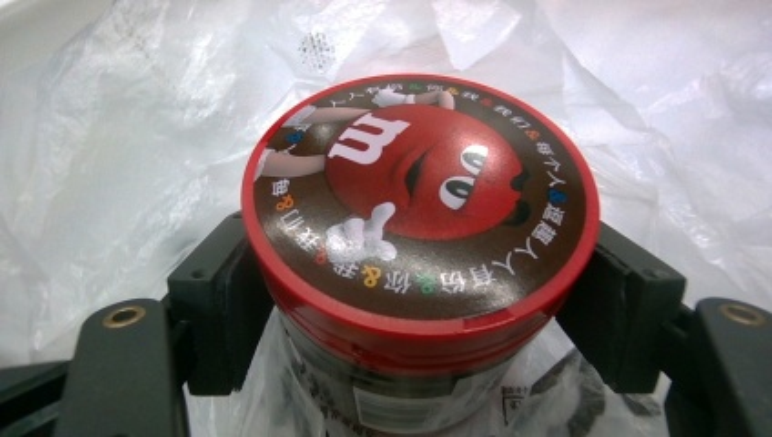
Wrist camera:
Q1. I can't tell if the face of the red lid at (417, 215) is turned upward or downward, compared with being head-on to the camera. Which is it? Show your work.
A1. Normal (right, down, forward): (0.03, -0.60, -0.80)
Result: Up

